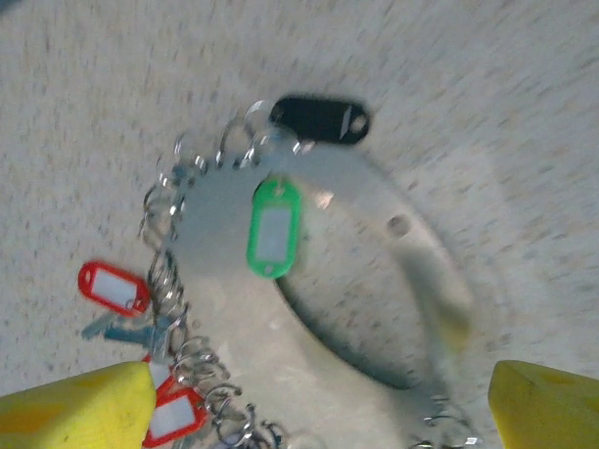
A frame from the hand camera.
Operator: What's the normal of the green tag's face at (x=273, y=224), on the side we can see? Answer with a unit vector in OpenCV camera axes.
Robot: [-0.19, -0.24, -0.95]
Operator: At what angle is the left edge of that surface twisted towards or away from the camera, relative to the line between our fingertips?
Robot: 8 degrees away
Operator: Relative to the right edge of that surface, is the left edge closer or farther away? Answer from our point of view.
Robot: farther away
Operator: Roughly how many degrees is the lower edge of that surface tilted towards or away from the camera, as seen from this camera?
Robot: 14 degrees towards
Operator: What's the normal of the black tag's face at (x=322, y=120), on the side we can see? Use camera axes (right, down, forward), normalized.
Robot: [-0.26, -0.06, -0.96]
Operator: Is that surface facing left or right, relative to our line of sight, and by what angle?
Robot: 12 degrees left
